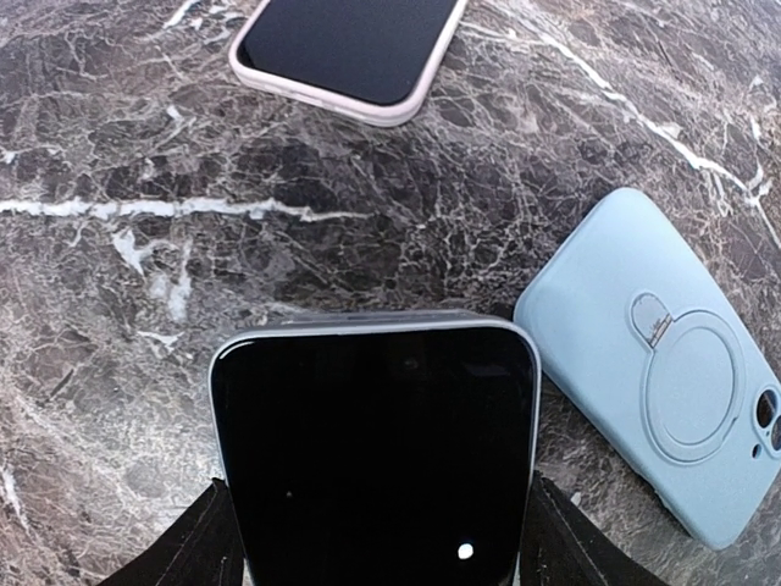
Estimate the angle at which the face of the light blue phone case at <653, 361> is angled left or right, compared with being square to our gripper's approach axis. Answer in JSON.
{"direction": "right", "degrees": 1}
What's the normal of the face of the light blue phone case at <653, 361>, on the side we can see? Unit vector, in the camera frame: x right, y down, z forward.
x=0.04, y=-0.13, z=-0.99
